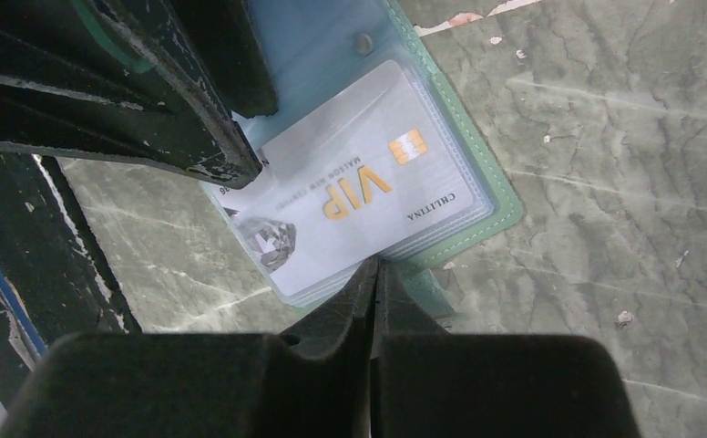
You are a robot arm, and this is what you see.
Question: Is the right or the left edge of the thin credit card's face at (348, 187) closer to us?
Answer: right

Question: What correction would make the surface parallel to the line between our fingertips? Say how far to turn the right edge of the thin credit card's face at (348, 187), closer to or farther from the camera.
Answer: turn it 11 deg farther from the camera

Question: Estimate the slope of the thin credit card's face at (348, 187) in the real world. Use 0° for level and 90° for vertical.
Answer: 2 deg

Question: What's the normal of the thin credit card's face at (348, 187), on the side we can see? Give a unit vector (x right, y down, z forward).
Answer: x=-0.28, y=0.31, z=-0.91

